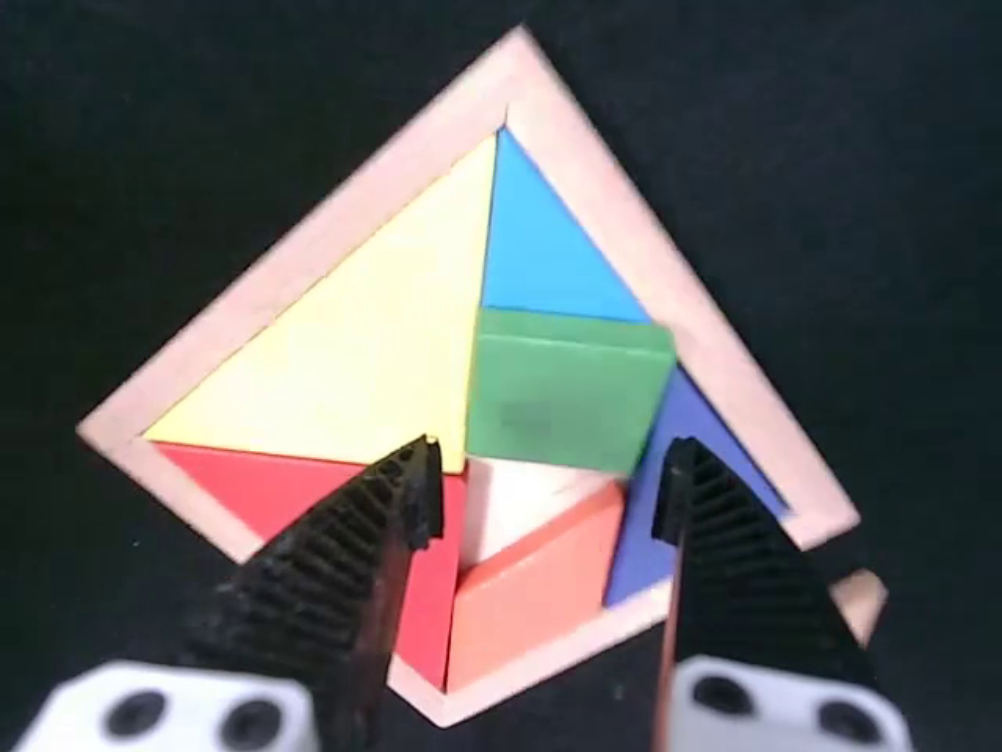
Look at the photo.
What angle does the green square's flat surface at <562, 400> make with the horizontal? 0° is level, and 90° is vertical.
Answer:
4 degrees
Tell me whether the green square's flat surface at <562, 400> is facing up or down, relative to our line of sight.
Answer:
Down
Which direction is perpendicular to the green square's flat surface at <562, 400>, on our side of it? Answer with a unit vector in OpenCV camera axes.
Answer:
x=-0.05, y=0.53, z=-0.85
